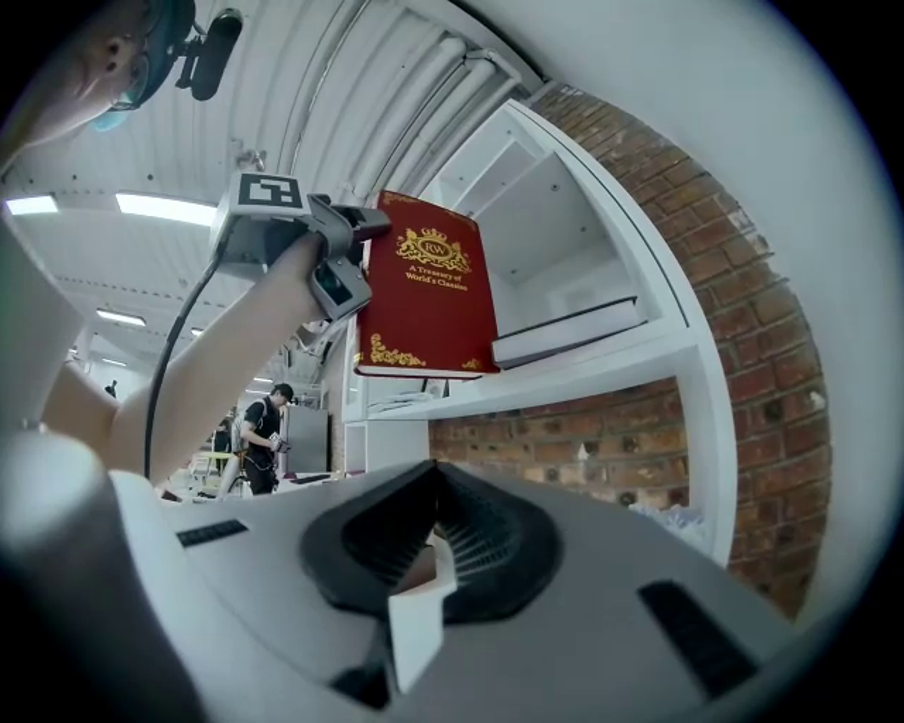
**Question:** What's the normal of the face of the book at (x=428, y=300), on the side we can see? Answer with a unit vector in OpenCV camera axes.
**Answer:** (0.47, -0.23, -0.85)

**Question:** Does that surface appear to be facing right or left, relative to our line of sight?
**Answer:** Right

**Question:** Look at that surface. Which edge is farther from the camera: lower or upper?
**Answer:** Upper

